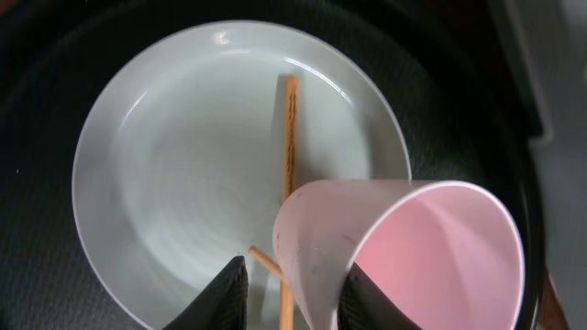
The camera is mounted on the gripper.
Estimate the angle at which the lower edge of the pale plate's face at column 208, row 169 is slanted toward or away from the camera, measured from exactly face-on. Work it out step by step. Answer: Normal (right, down, forward): (0.01, 0.09, -1.00)
Result: 6 degrees away
